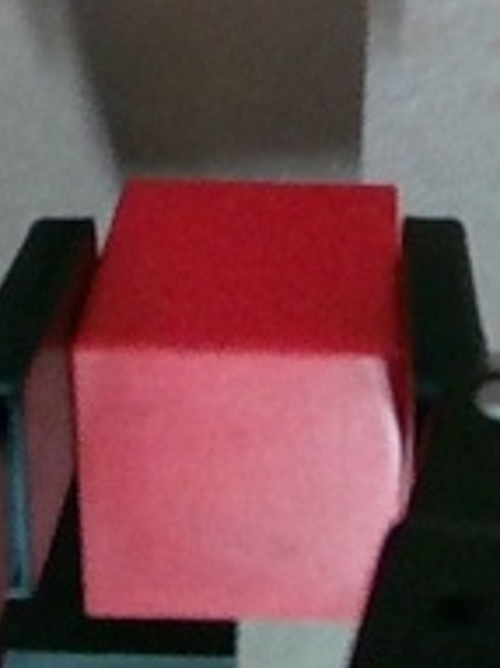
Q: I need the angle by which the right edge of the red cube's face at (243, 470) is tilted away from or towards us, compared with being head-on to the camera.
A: 9 degrees towards
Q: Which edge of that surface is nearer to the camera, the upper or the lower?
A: upper
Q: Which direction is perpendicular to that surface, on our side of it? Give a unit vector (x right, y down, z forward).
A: [-0.12, 0.52, -0.84]
